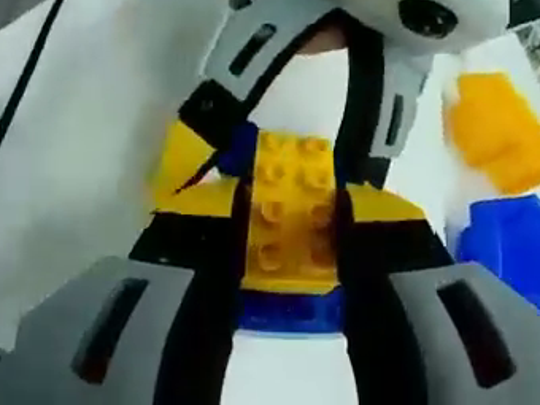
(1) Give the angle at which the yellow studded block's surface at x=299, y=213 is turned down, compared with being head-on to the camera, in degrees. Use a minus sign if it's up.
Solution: -27
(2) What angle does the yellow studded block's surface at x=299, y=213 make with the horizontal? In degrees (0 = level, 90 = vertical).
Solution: 28 degrees
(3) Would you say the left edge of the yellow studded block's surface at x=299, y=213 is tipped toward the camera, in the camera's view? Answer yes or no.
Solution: Yes
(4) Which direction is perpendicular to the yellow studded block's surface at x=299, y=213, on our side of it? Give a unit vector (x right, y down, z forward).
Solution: x=0.13, y=-0.47, z=-0.87
